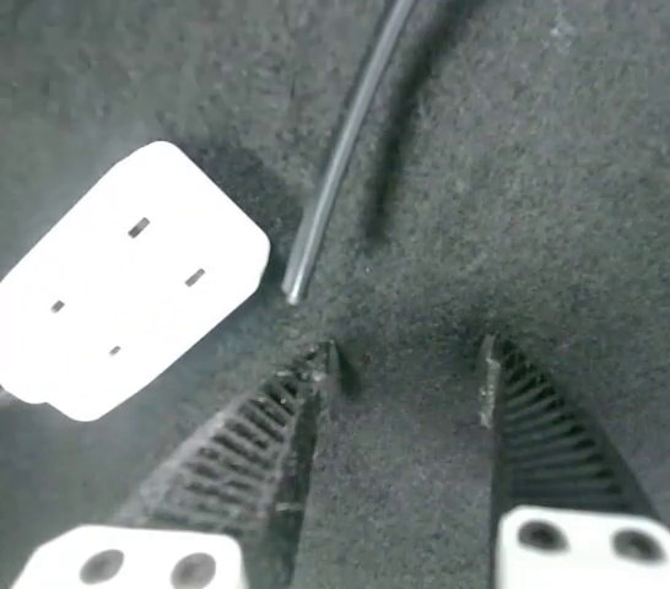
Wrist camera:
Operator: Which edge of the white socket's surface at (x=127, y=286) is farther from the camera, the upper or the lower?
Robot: lower
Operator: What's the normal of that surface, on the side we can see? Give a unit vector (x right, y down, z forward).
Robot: (-0.05, 0.30, -0.95)
